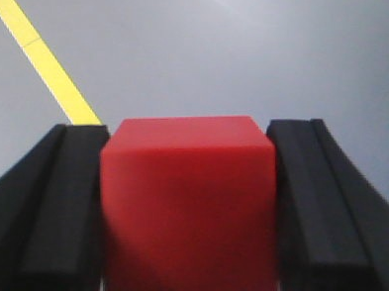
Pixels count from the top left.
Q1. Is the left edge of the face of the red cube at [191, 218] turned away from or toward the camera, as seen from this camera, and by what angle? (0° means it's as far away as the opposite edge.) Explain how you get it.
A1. Normal (right, down, forward): (0.12, 0.32, -0.94)
Result: 7° toward the camera.

